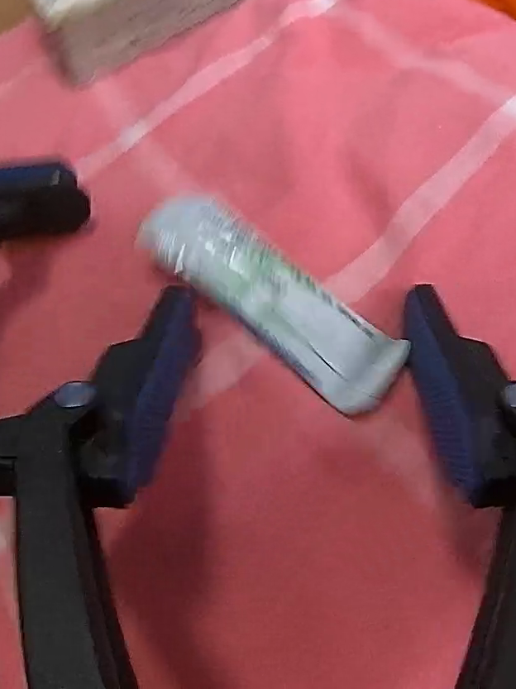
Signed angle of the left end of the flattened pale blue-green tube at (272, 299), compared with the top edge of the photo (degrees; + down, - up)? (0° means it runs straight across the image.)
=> -40
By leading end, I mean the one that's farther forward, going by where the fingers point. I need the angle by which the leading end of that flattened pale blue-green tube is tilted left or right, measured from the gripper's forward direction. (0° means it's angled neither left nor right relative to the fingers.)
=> 50 degrees left.
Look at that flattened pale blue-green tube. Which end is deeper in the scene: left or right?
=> The left end.
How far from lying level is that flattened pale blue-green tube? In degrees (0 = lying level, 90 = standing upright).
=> 6 degrees.
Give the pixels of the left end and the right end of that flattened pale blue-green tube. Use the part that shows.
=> (160, 201) and (388, 391)
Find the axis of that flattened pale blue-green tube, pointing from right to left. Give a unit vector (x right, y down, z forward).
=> x=-0.69, y=-0.63, z=0.35
